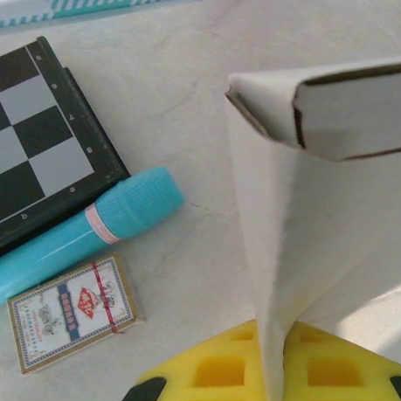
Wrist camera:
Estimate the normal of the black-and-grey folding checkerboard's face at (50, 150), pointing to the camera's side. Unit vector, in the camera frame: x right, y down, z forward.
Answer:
(-0.20, -0.38, -0.90)
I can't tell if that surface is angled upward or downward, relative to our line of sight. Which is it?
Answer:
Up.
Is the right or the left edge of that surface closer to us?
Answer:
Right.
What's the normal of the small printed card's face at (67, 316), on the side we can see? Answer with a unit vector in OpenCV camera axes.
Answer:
(-0.20, -0.37, -0.90)
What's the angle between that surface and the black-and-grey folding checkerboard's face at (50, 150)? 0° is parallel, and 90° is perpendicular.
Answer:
0 deg.
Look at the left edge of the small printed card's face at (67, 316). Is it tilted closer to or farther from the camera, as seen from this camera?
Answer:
Farther.
